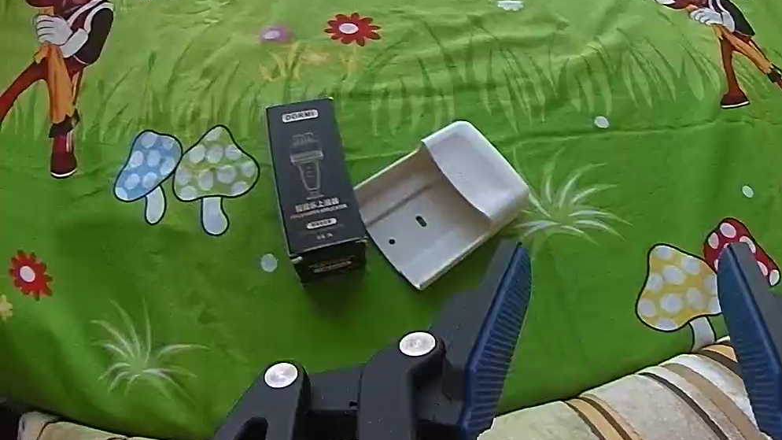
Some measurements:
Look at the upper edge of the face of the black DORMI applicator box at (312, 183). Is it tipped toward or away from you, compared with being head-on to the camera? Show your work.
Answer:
Normal (right, down, forward): x=0.06, y=-0.42, z=-0.90
Result: away from me
